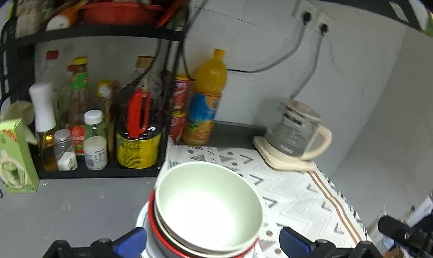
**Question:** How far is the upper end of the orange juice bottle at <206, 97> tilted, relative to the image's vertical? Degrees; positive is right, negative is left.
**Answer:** 15

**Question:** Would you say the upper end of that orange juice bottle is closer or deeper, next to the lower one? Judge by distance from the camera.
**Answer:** Closer.

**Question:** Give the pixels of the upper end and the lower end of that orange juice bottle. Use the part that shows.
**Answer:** <220, 49> and <193, 145>

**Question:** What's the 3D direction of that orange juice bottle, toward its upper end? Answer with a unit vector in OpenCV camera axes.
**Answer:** [0.27, -0.89, -0.36]

